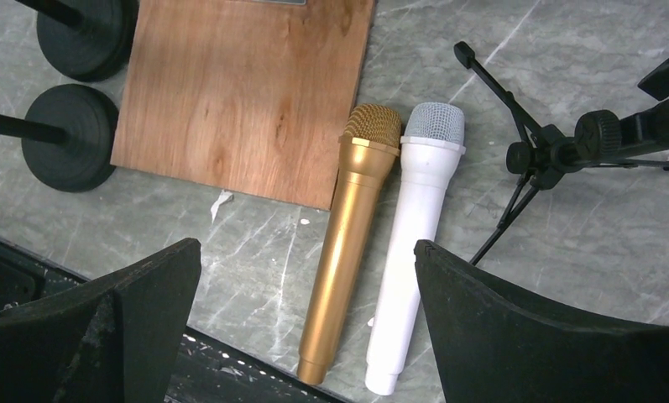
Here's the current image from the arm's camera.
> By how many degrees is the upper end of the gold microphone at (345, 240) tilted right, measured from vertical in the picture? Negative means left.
14
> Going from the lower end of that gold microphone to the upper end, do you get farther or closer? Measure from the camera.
closer
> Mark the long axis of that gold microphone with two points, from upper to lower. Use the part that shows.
(377, 105) and (310, 384)
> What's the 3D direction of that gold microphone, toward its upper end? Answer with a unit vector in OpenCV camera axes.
[0.23, -0.97, -0.13]
